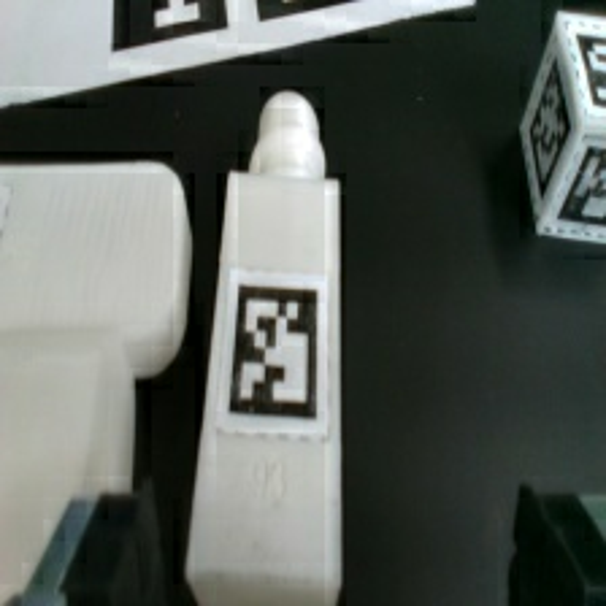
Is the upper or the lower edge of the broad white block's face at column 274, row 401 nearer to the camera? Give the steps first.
Normal (right, down, forward): (0.02, -0.56, -0.83)
Result: the lower edge
